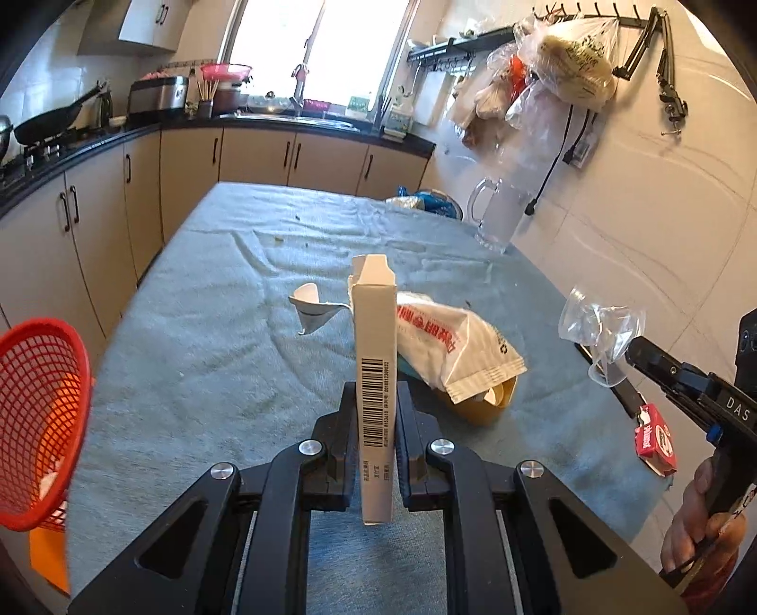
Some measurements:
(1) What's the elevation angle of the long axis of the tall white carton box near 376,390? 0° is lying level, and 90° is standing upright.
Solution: 59 degrees
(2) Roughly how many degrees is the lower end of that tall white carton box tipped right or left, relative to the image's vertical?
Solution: 1 degree right
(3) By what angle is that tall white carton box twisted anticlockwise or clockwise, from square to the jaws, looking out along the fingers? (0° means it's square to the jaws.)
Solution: 1 degree anticlockwise
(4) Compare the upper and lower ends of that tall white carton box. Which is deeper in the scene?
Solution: the lower end
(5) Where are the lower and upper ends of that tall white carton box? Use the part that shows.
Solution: 377,524 and 375,254
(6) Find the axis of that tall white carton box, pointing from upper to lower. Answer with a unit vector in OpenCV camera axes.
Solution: (0.01, 0.98, 0.19)
